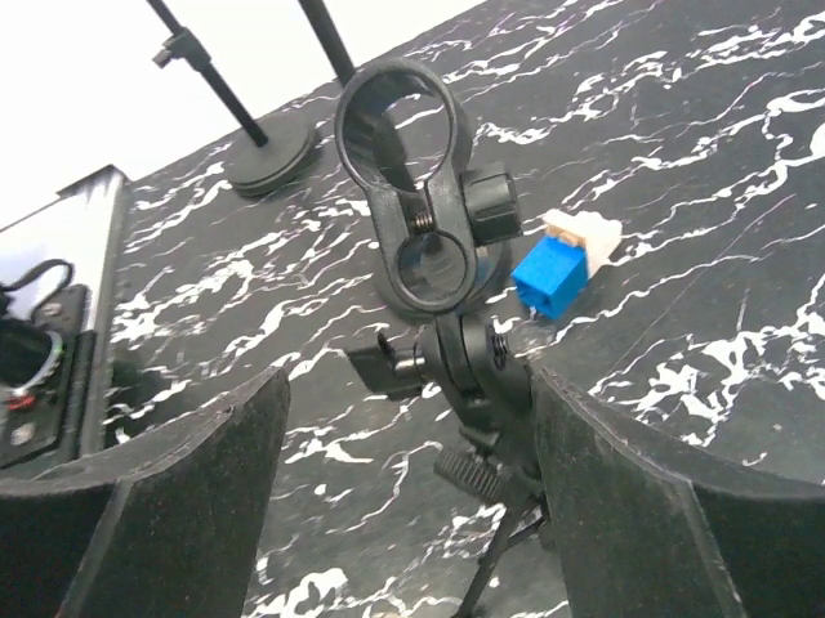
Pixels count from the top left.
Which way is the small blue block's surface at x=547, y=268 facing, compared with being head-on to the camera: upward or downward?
Up.
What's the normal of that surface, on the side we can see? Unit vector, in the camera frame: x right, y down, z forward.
(-0.31, -0.51, -0.80)
